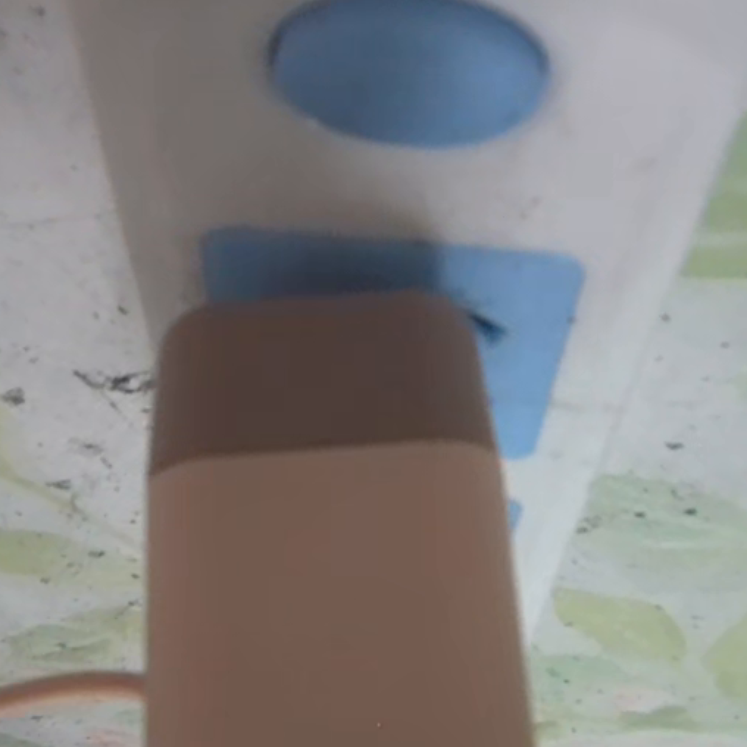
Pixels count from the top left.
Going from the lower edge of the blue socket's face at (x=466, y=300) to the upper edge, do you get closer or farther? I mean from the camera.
closer
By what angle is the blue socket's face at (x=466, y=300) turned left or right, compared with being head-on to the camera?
1° left
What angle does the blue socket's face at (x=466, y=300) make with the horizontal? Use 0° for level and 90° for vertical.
2°
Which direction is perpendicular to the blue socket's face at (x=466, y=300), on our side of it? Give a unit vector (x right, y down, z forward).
(-0.06, 0.85, -0.52)
